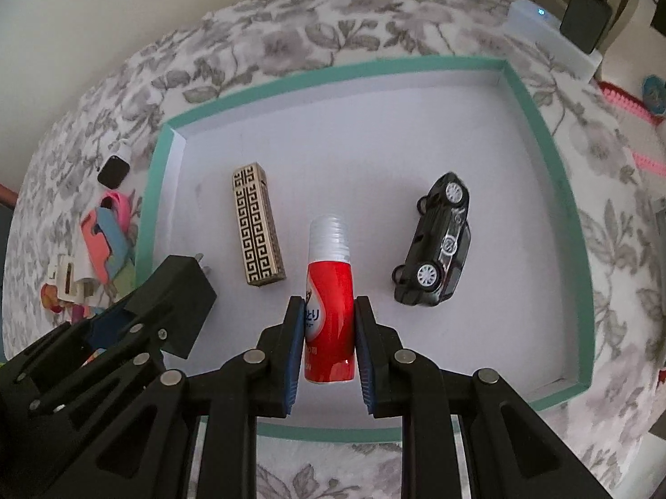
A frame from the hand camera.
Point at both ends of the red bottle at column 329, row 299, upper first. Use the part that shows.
column 326, row 215 and column 331, row 383
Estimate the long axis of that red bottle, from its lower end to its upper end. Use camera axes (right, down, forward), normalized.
x=-0.03, y=-0.94, z=0.34
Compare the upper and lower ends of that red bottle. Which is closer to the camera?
Lower.
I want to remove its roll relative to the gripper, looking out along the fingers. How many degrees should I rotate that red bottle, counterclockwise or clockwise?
Turn it 2 degrees CW.
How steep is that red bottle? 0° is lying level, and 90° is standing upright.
8 degrees.
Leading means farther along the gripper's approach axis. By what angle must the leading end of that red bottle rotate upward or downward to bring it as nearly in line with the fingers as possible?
Turn it 51 degrees down.
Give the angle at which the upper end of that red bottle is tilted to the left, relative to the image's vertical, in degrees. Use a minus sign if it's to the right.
2
